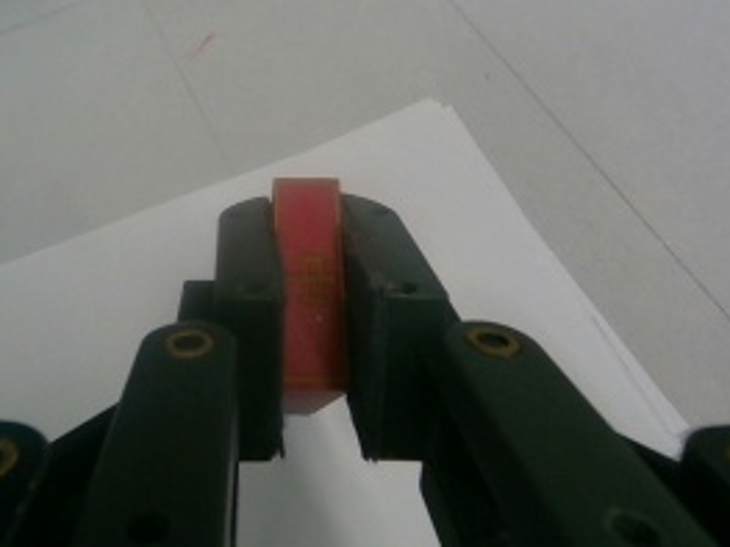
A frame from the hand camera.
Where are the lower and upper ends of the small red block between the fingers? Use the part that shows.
(321,411) and (304,177)
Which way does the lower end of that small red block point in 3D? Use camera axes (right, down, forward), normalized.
[0.10, 0.91, -0.40]
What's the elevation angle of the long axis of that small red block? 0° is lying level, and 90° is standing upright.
2°
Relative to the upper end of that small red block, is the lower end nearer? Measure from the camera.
yes
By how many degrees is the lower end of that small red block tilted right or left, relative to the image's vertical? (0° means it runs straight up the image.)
right by 4°
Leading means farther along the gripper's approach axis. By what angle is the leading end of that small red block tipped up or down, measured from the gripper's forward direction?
up by 42°
